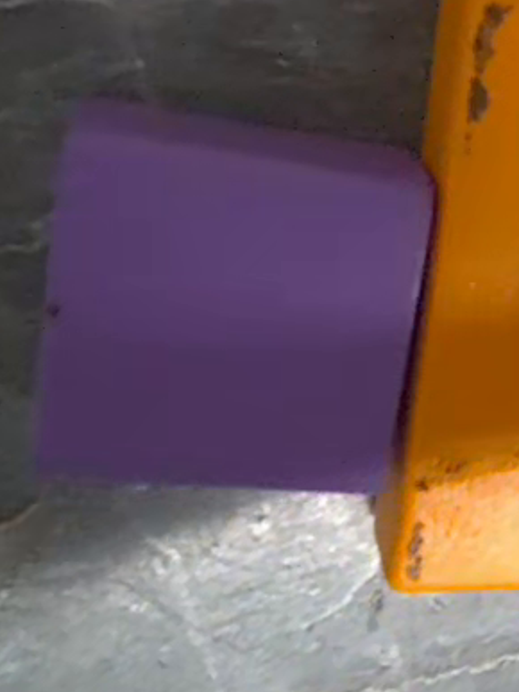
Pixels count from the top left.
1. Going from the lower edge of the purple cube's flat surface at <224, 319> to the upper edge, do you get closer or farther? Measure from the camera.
closer
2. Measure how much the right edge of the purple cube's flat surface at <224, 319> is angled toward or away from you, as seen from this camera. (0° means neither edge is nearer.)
away from me by 3 degrees
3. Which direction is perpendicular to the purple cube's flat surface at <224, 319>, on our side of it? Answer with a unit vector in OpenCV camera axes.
(0.08, 0.35, -0.94)
